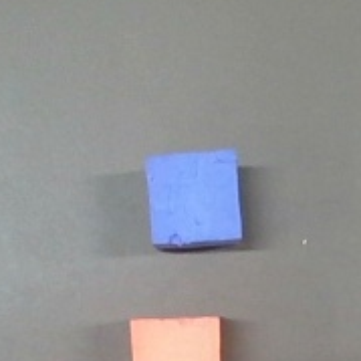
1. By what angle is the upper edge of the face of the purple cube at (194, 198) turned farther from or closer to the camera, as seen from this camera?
6 deg farther.
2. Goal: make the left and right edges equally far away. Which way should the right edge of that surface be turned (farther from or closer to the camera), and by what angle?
Turn it 1 deg farther from the camera.
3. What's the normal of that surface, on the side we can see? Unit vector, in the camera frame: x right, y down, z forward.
(-0.03, -0.13, -0.99)
